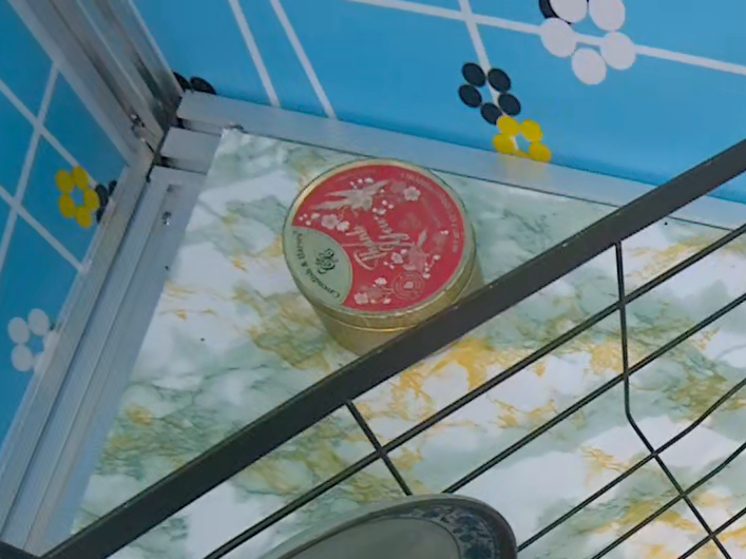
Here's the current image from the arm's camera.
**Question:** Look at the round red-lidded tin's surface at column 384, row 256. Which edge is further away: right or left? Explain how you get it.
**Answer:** Normal (right, down, forward): x=-0.22, y=-0.60, z=-0.77
Result: the left edge

